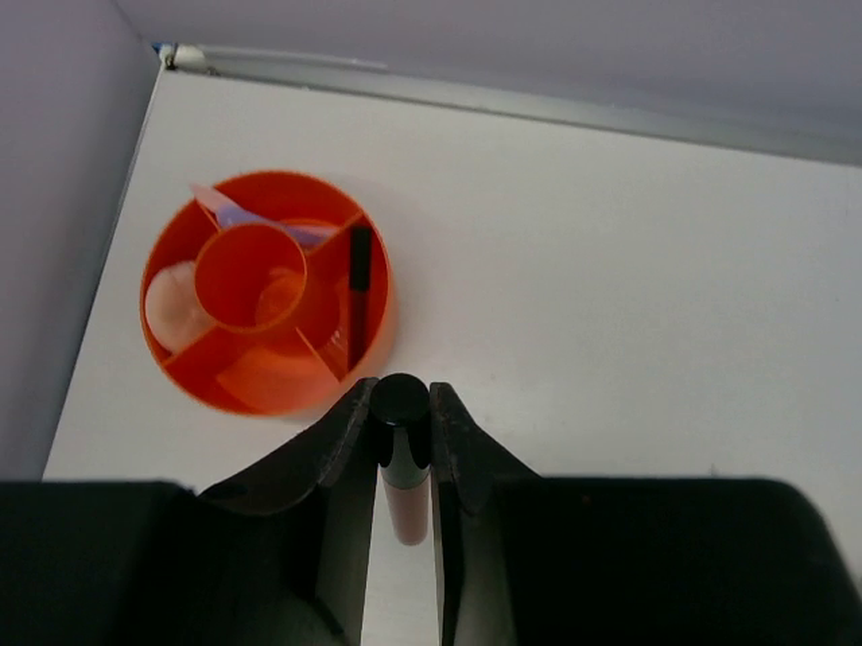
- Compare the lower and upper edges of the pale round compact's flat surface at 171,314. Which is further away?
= upper
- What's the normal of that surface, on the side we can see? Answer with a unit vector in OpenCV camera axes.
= x=0.24, y=-0.14, z=-0.96
